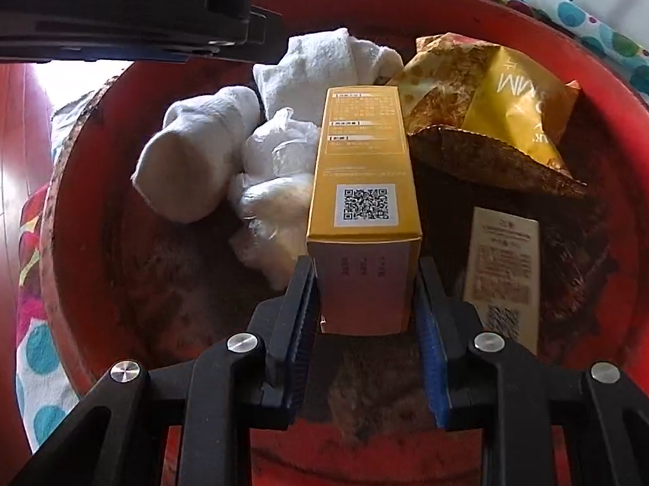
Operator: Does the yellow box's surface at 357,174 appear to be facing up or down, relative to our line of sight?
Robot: Up
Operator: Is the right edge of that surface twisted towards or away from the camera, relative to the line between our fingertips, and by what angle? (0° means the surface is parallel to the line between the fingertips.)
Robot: Towards the camera by 1 deg
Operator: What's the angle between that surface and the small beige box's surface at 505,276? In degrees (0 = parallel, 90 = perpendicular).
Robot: 9 deg
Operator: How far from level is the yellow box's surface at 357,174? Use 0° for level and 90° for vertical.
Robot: 10 deg
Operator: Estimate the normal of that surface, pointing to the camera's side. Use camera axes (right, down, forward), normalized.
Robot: (-0.09, -0.63, -0.77)
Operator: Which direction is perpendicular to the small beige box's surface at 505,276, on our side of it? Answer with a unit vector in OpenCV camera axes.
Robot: (-0.01, -0.52, -0.86)
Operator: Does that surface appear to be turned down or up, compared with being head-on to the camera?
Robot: Up
